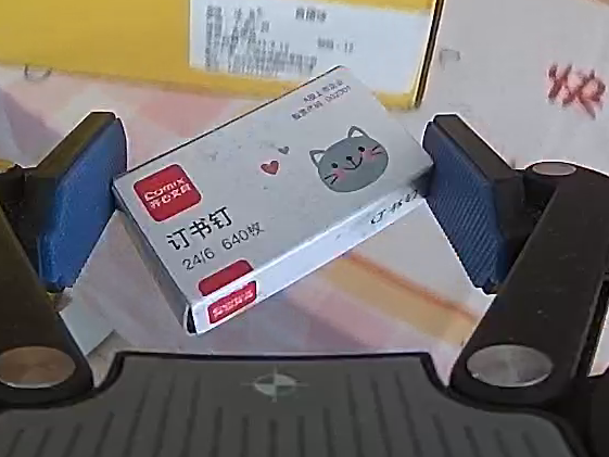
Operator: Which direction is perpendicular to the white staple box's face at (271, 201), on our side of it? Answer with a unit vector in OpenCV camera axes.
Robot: (0.01, -0.50, -0.87)
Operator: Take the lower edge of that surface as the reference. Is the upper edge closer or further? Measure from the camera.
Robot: Further
